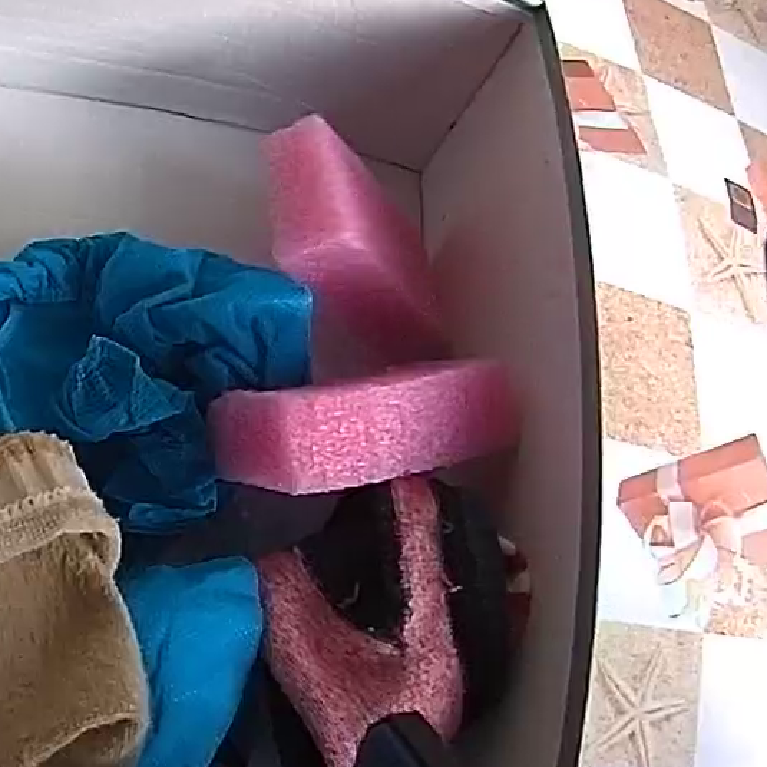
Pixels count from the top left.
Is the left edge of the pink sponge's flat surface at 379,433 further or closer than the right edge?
Closer
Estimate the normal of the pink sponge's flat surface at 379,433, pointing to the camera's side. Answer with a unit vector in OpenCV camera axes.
x=0.58, y=-0.08, z=-0.81
